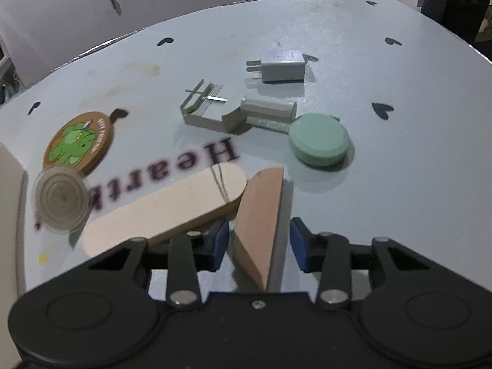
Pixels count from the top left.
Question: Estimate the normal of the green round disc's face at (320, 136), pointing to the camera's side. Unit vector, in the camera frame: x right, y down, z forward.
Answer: x=-0.06, y=-0.50, z=-0.86

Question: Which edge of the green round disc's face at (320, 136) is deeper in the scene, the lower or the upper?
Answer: Upper.

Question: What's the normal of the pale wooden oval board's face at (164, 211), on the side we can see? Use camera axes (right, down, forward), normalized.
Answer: x=-0.10, y=-0.54, z=-0.83

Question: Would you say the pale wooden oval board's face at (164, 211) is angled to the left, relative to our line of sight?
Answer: Yes.

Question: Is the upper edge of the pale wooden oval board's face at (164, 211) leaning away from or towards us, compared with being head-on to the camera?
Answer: Away.

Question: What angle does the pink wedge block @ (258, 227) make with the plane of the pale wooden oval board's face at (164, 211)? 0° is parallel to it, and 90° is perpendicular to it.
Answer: 1°.

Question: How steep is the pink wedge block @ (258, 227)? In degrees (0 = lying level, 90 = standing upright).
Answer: 0°.

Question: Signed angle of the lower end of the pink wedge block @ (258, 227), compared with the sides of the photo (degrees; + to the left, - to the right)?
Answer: 7

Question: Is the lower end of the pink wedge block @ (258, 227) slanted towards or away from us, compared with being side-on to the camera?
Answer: Towards.

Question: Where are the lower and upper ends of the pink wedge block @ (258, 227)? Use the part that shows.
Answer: (250, 288) and (266, 165)

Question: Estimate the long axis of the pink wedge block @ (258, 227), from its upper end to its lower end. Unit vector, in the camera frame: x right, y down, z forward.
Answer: x=-0.14, y=0.85, z=-0.51

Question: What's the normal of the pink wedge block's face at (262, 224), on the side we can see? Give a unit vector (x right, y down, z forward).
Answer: x=-0.11, y=-0.54, z=-0.84

